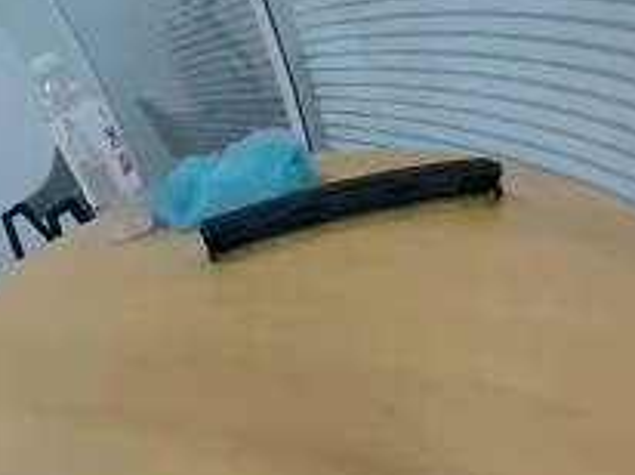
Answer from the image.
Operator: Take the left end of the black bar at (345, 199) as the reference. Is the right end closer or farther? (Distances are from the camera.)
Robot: farther
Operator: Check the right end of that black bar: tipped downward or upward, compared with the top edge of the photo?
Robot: up
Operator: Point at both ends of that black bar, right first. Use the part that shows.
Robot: (502, 174) and (201, 239)
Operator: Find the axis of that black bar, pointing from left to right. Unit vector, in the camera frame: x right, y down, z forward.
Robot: x=0.97, y=-0.23, z=0.11
